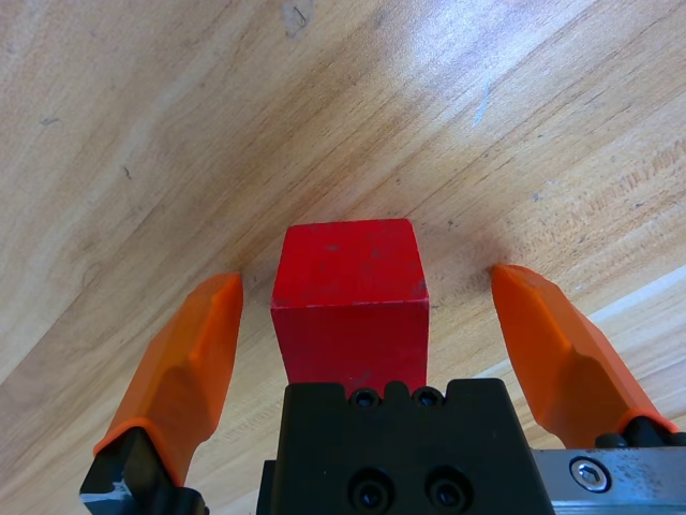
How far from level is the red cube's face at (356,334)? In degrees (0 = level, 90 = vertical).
1°.

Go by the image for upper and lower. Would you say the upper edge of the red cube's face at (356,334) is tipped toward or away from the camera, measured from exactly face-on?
Toward the camera.

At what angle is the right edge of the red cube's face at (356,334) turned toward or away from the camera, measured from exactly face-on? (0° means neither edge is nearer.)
2° away from the camera.

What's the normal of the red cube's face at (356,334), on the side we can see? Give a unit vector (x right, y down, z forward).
[0.00, 0.56, -0.83]

